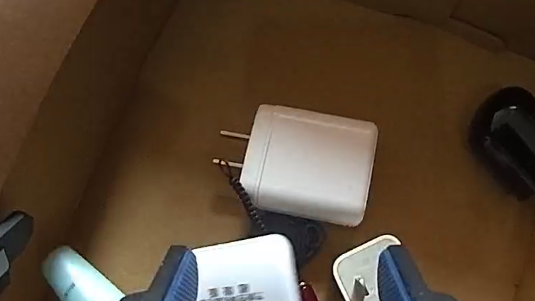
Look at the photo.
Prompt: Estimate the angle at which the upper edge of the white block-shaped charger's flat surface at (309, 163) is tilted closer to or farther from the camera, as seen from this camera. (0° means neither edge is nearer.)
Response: 12 deg farther from the camera

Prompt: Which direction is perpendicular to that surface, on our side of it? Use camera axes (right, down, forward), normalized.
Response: x=-0.12, y=-0.24, z=-0.96

